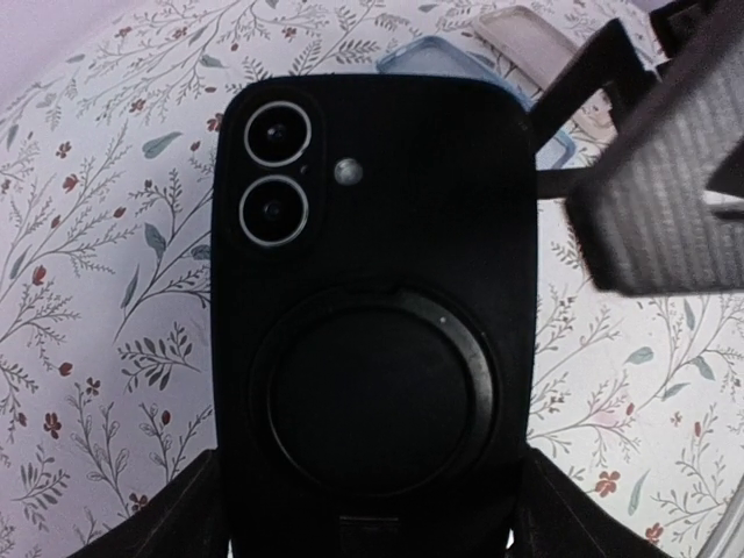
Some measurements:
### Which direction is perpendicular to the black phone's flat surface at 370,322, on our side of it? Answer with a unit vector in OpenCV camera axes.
(0.01, 0.00, -1.00)

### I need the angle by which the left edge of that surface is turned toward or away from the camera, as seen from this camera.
0 deg

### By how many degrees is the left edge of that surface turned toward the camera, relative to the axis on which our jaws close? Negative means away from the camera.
0

